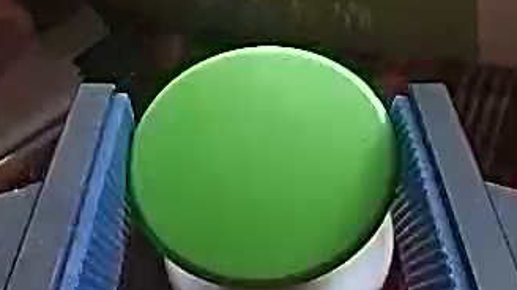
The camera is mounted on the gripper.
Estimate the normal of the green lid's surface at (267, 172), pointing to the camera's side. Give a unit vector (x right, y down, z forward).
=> (-0.10, -0.41, -0.91)
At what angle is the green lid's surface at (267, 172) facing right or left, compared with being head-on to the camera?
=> Left by 6 deg
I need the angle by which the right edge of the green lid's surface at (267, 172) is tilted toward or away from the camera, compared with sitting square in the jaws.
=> Toward by 6 deg
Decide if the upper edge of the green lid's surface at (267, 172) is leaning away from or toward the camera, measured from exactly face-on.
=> Away
